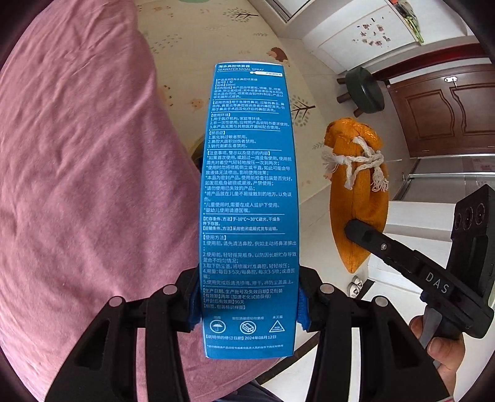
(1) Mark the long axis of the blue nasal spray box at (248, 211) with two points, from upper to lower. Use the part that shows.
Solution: (249, 61) and (247, 360)
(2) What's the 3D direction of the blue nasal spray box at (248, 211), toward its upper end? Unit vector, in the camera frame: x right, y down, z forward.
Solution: x=0.01, y=-0.98, z=0.18
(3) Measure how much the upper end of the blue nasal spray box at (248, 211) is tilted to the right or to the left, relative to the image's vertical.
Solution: 0°
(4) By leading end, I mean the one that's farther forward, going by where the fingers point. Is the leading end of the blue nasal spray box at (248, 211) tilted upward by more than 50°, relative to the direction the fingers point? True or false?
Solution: true
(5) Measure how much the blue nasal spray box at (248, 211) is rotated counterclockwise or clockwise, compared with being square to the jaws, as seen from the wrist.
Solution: 0°
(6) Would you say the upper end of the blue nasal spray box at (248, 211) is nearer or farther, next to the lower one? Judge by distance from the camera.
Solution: farther
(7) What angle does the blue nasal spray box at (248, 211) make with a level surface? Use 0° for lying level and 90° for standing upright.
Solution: 7°
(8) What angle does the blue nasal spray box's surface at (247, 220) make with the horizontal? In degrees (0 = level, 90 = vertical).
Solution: 24°
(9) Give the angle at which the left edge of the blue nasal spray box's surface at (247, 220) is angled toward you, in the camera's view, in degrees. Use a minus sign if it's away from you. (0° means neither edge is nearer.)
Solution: 3
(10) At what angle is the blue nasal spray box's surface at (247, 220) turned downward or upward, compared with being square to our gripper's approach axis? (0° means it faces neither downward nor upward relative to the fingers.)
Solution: 24° upward
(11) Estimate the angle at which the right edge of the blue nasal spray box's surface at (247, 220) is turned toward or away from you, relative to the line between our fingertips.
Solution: 2° away from me
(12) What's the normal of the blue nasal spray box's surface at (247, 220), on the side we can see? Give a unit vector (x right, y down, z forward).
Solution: x=0.05, y=-0.18, z=-0.98
